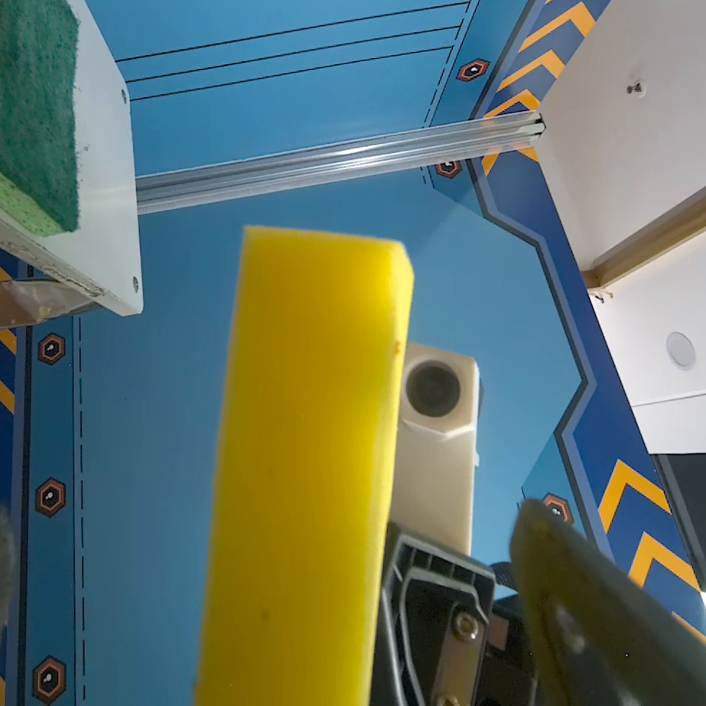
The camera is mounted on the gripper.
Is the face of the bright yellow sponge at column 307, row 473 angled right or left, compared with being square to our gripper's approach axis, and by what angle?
8 degrees left.
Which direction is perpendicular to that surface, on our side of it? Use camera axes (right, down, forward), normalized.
[0.07, 0.05, -1.00]
